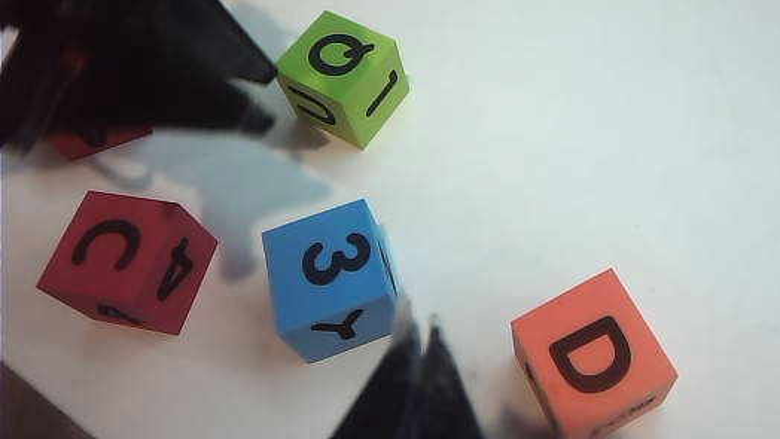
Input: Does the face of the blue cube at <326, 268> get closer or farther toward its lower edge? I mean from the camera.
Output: Closer.
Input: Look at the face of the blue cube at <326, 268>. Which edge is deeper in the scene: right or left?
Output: Left.
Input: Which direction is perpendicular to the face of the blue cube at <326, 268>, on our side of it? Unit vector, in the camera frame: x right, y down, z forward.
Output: x=-0.18, y=-0.42, z=-0.89
